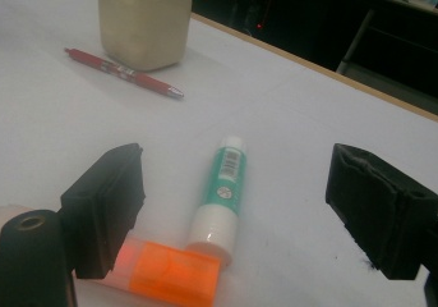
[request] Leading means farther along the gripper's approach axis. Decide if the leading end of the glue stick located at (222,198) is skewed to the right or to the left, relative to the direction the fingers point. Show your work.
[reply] Ends: upper (236,137); lower (206,262)
Axis, lower to upper (right, down, forward): (0.18, -0.61, 0.77)
Fingers: (-0.03, -0.31, 0.95)
Result: right
